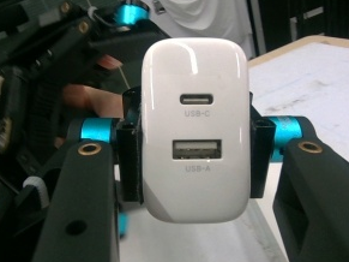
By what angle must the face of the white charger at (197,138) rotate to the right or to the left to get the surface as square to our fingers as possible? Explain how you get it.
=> Normal (right, down, forward): [0.00, 0.07, -1.00]
Fingers: [-0.04, -0.34, 0.94]
Result: Turn it to the right by 2 degrees.
